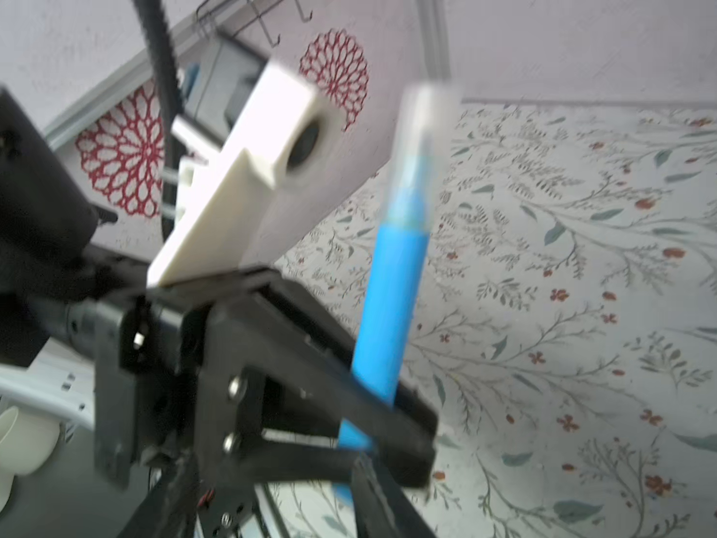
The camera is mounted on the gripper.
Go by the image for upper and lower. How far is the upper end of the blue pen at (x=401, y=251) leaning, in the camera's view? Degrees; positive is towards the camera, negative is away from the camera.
6
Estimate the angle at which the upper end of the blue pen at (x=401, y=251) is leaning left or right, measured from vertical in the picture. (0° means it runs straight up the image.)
Right by 11 degrees.
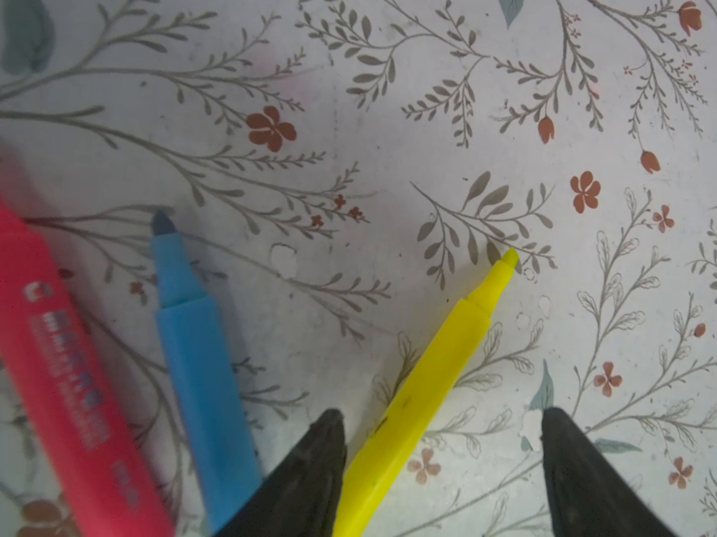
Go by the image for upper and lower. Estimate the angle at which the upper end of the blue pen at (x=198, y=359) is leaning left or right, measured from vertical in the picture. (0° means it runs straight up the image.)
Left by 16 degrees.
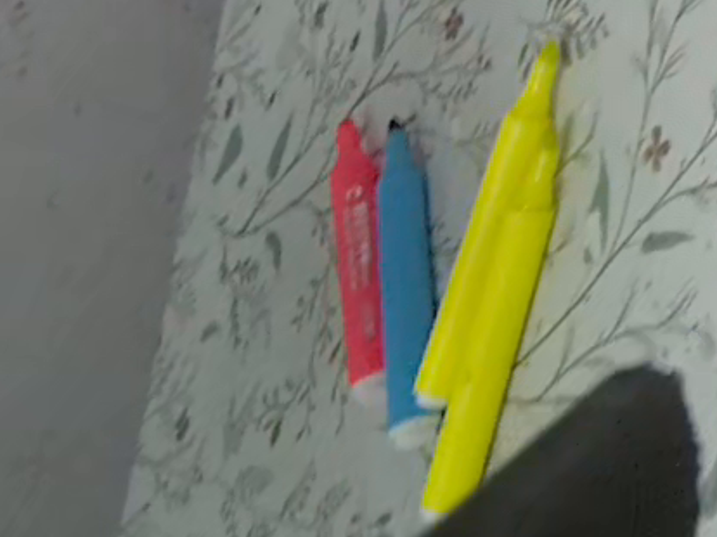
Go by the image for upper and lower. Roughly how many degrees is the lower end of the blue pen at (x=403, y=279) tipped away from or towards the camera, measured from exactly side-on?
Towards by 24 degrees.
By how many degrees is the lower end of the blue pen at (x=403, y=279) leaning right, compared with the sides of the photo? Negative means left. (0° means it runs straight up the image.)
0
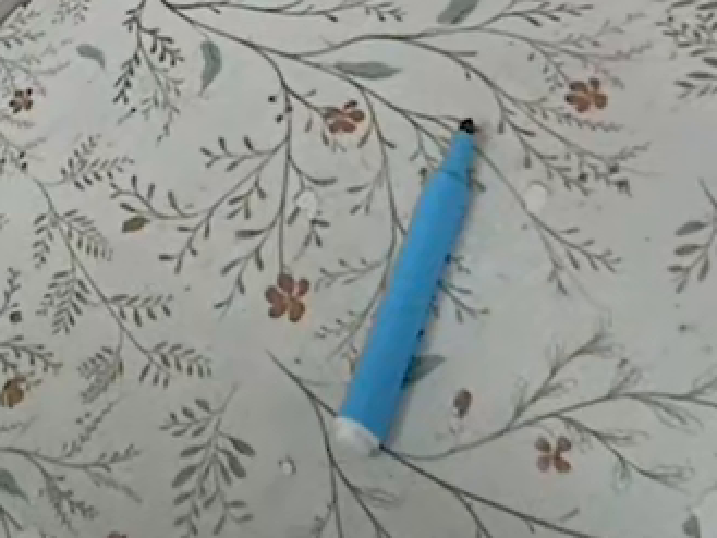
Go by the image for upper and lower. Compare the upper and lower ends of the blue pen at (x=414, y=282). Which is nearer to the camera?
Lower.
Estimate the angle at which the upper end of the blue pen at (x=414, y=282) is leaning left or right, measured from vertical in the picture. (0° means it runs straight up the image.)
Right by 20 degrees.
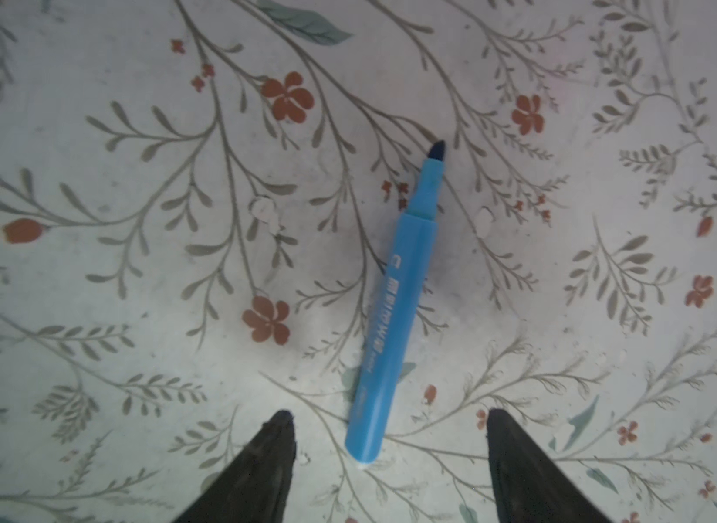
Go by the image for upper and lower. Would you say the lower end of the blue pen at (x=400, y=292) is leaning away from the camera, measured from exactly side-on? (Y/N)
Y
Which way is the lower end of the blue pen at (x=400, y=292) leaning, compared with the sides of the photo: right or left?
Left.
